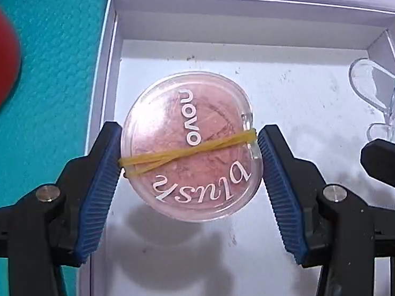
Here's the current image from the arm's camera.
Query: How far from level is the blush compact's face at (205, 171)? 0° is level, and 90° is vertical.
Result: 7 deg
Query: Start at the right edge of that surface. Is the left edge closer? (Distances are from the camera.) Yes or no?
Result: Yes
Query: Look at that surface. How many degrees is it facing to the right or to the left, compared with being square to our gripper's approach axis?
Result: 11 deg to the right
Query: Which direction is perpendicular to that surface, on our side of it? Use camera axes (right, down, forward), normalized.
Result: [0.19, -0.15, -0.97]
